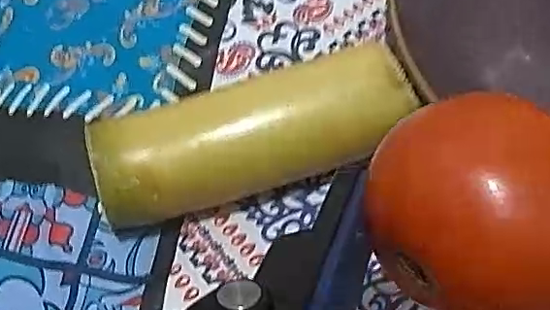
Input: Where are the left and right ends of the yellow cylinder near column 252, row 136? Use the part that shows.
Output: column 96, row 193 and column 410, row 78
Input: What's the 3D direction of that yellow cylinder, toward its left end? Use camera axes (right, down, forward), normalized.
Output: (-0.93, 0.36, -0.04)
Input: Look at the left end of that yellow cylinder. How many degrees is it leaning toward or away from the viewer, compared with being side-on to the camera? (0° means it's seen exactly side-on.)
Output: 1 deg toward
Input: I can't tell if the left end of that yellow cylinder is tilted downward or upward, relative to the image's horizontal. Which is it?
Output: down
